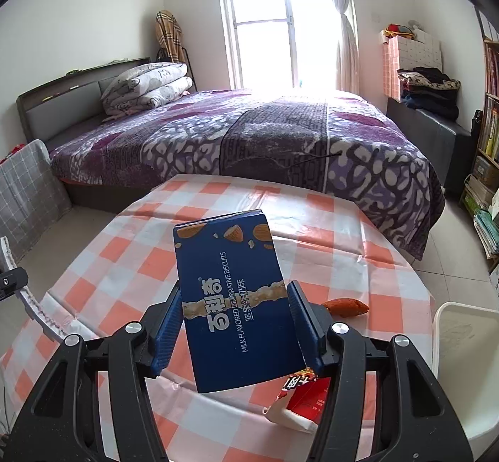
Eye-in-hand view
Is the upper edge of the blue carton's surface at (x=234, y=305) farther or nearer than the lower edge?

farther

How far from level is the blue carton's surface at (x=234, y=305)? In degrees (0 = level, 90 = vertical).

20°

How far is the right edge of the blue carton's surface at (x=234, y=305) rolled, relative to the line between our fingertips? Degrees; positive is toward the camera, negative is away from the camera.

0

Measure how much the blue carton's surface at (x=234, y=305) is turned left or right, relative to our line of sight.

0°

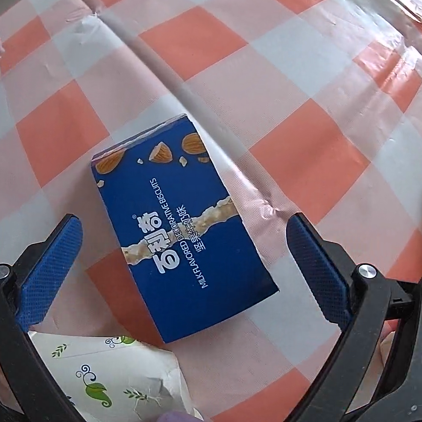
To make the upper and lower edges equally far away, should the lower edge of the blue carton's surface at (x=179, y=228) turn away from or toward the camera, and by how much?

turn it 2° away from the camera

